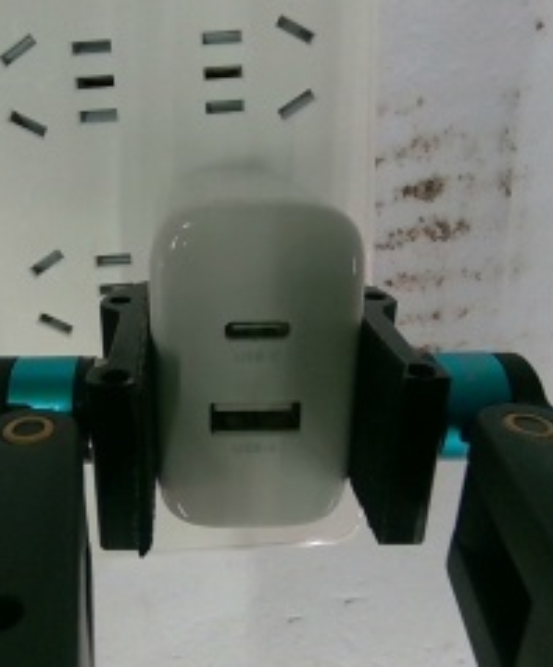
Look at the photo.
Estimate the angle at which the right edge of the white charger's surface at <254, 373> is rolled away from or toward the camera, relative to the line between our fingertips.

0 deg

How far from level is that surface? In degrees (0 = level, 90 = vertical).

4 deg

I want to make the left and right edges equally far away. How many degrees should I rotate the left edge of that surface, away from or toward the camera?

Turn it away from the camera by 7 deg

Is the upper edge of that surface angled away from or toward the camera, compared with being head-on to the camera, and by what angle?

Toward by 18 deg

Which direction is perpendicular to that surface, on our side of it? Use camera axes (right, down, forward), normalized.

(0.15, 0.25, -0.96)

